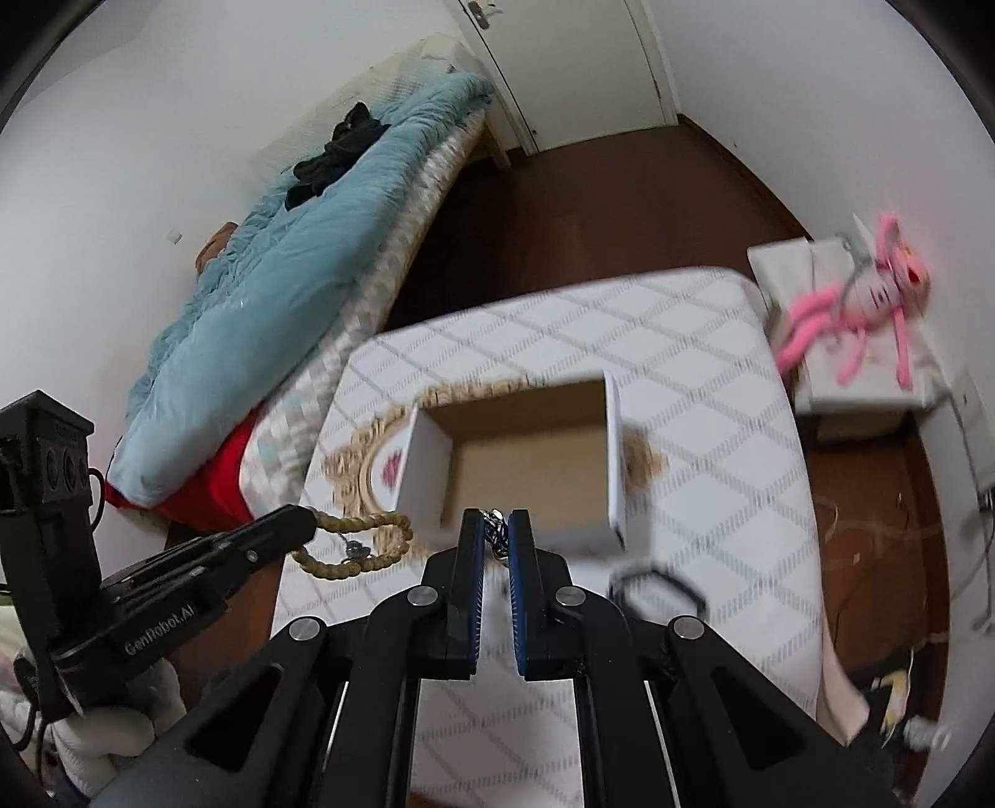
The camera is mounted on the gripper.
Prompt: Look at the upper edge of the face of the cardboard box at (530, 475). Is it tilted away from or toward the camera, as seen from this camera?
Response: away from the camera

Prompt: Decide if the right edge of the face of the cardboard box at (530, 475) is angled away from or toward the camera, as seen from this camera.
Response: toward the camera

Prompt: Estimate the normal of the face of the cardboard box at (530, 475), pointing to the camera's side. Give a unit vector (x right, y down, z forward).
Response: (-0.39, -0.53, -0.75)

